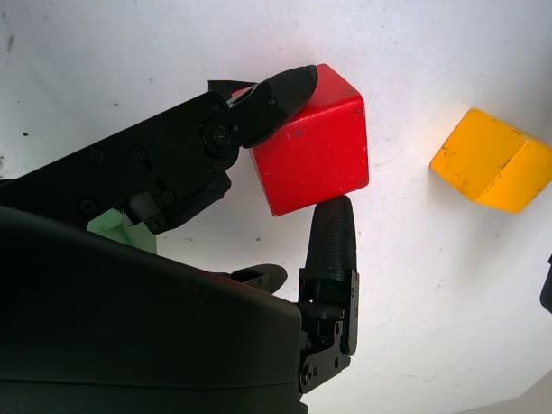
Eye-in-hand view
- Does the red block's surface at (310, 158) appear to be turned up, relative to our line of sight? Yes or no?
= no
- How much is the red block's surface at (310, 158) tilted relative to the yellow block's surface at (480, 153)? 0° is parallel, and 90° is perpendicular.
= 87°
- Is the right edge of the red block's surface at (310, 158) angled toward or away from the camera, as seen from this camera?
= away
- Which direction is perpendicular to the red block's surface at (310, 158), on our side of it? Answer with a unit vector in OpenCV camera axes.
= (0.25, 0.57, -0.78)
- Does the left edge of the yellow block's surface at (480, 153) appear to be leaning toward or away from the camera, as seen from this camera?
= away
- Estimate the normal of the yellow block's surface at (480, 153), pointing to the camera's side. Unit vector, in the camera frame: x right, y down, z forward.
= (-0.89, -0.13, -0.45)
